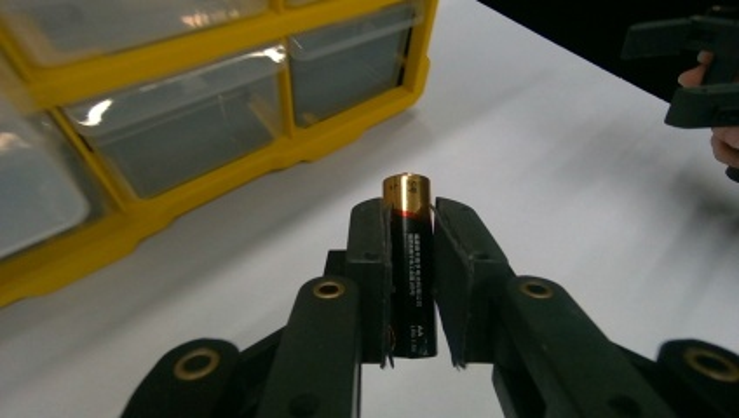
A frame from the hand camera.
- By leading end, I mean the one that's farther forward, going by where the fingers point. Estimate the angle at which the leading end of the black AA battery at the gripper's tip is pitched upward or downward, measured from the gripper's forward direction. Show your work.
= Ends: upper (408, 174); lower (415, 357)
Axis, lower to upper (right, down, forward): x=-0.01, y=-0.96, z=0.27
Fingers: x=0.00, y=-0.30, z=0.95
Result: 57° upward
